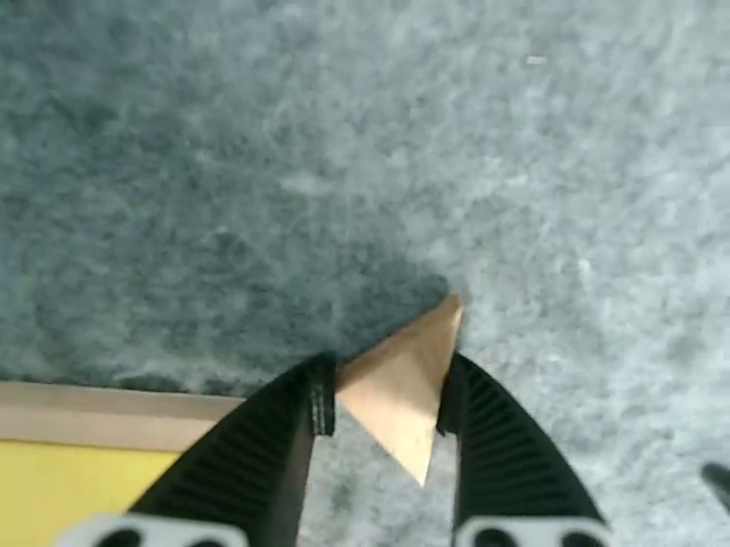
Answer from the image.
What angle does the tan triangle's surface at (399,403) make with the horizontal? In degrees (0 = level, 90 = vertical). 2°
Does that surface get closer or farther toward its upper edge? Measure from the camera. closer
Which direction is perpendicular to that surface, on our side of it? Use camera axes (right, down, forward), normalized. [0.00, 0.41, -0.91]
